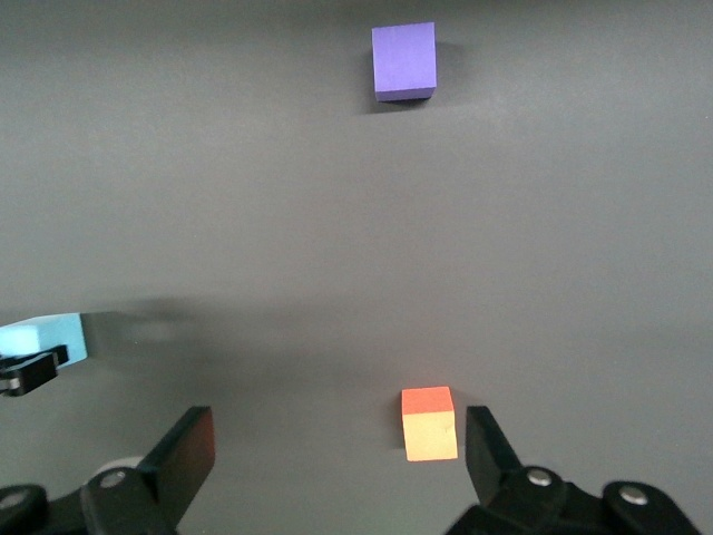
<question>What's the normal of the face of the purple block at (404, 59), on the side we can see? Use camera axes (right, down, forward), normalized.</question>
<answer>x=-0.10, y=0.21, z=-0.97</answer>
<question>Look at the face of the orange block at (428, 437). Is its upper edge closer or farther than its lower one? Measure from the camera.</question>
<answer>closer</answer>
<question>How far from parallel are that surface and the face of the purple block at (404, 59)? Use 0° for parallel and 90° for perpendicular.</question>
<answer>1°</answer>
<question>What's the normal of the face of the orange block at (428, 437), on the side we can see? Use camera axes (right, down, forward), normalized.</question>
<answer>x=-0.08, y=0.19, z=-0.98</answer>
